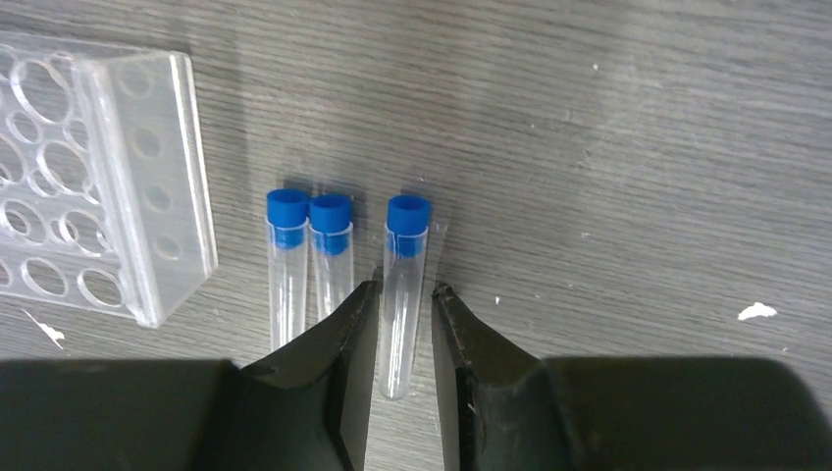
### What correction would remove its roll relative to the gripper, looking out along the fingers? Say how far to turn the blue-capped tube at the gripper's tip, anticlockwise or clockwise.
turn it anticlockwise by 5 degrees

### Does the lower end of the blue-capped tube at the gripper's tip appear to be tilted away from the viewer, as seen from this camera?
yes

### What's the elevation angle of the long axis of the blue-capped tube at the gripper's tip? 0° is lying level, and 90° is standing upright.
6 degrees

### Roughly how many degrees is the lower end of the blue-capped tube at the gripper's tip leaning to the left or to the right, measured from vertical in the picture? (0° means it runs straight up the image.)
to the left by 5 degrees

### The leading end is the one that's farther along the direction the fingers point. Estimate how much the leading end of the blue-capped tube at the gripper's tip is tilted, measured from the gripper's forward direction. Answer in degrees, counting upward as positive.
75

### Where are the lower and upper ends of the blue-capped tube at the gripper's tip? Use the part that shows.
x=392, y=399 and x=410, y=195

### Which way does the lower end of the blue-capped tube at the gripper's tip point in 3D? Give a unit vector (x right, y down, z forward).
(-0.08, 0.82, 0.56)

